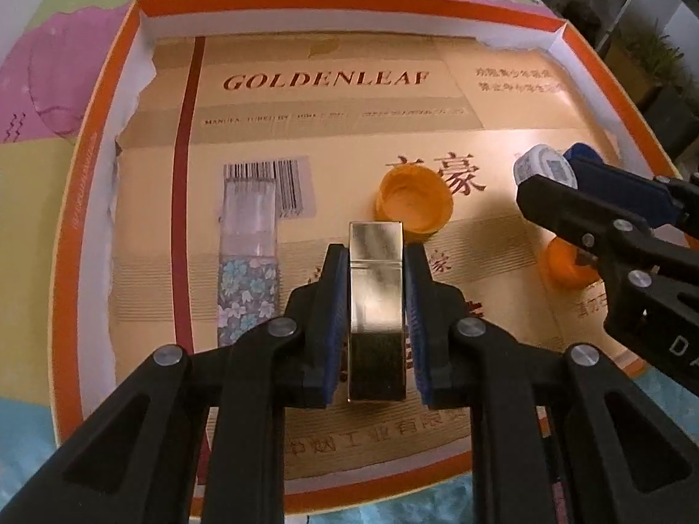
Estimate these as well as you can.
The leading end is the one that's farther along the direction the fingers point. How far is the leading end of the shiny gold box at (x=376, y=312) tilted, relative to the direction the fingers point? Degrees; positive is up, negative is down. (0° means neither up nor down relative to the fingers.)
42
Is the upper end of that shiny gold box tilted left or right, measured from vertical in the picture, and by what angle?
0 deg
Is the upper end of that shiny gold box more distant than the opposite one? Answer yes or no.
yes
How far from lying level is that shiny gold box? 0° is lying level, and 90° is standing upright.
5 deg
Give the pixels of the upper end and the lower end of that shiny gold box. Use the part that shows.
(x=376, y=221) and (x=377, y=401)
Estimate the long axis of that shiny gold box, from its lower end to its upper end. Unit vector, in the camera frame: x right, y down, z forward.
x=0.02, y=-0.96, z=0.28
